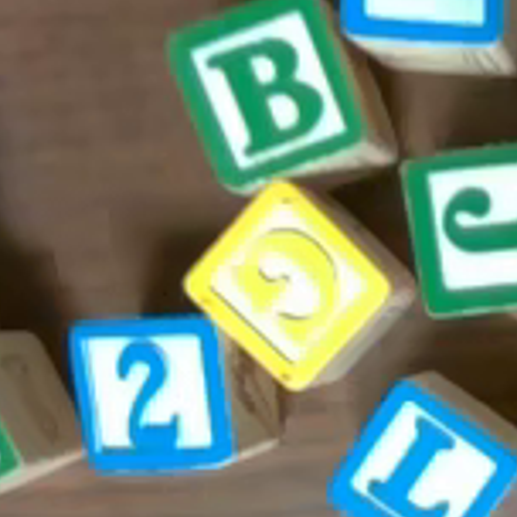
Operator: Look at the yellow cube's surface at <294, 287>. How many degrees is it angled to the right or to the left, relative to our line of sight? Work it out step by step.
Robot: Normal (right, down, forward): (-0.33, -0.02, -0.94)
Result: 18° to the left
